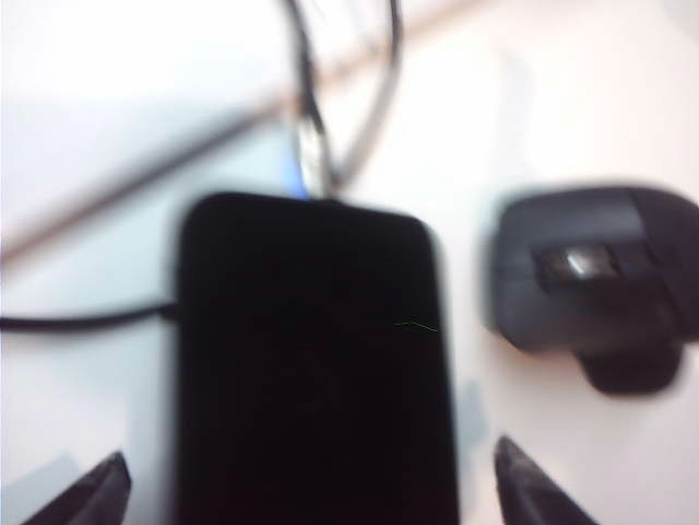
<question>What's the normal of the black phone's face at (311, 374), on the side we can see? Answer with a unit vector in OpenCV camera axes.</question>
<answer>x=0.45, y=-0.09, z=-0.89</answer>
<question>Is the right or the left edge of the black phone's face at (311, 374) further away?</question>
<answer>the right edge</answer>
